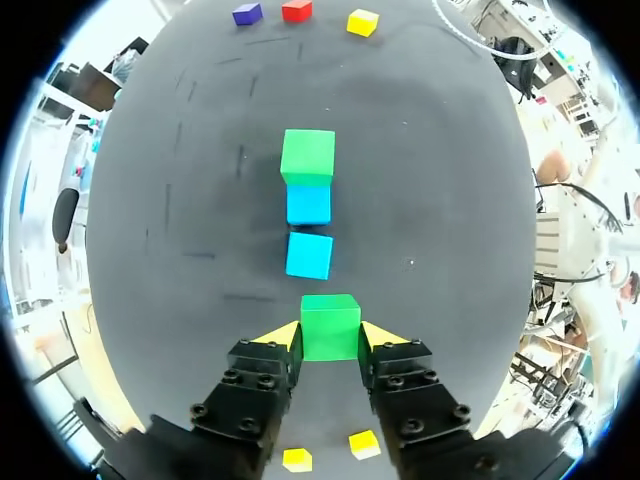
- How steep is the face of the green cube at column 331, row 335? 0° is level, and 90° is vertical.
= 1°
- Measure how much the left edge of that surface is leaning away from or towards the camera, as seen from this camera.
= 3° towards
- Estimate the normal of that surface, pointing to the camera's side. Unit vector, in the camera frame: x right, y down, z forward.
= x=-0.01, y=0.02, z=-1.00
